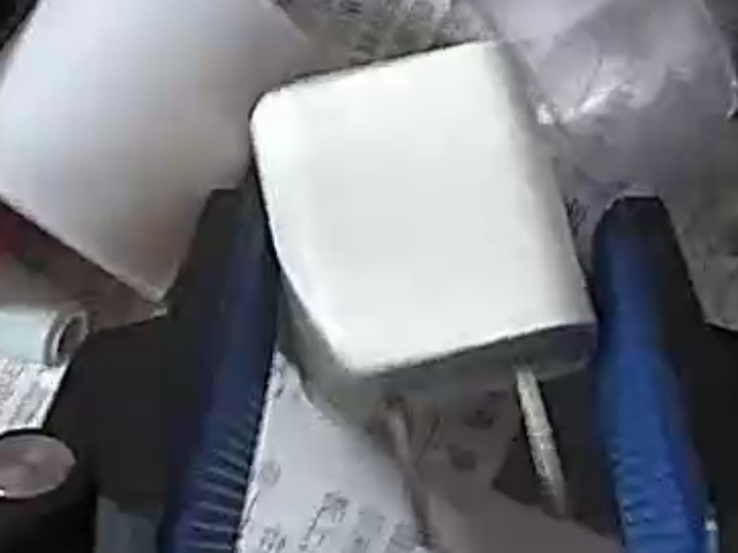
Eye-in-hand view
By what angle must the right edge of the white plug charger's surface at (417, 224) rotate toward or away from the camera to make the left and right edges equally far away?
turn it away from the camera by 6 degrees
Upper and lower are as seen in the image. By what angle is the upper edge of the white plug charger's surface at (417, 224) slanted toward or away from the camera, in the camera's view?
away from the camera by 14 degrees
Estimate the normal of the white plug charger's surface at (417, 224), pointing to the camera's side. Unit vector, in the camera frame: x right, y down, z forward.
(-0.13, -0.21, -0.97)
